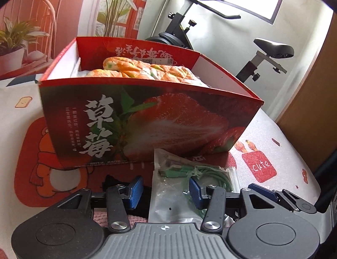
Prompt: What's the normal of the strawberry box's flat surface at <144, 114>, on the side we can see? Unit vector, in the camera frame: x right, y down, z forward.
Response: [0.33, 0.68, -0.65]

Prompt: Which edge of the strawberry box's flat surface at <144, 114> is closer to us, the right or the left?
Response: left

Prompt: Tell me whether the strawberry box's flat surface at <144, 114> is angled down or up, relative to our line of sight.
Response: down

